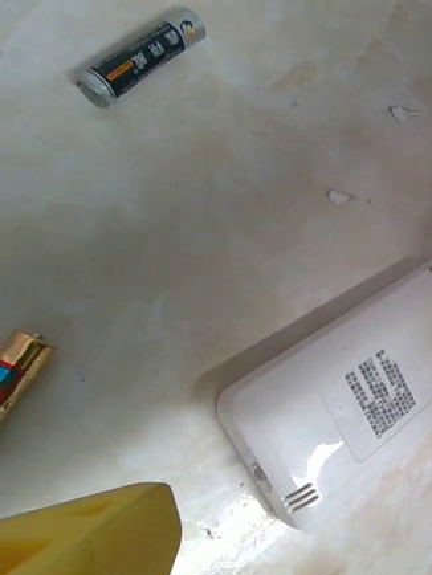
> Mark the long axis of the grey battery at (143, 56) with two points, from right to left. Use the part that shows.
(199, 17) and (86, 96)
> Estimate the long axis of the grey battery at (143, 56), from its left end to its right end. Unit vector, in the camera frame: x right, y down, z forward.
x=0.62, y=-0.72, z=0.31
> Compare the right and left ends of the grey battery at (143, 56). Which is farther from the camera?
right
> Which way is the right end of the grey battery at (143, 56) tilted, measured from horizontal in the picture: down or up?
up
